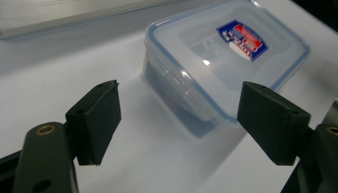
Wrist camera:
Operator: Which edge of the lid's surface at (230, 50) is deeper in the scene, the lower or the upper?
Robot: The upper edge.
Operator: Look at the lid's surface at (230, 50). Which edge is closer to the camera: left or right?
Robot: The left edge.
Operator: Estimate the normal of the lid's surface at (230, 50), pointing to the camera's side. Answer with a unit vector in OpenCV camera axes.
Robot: x=0.27, y=-0.47, z=-0.84
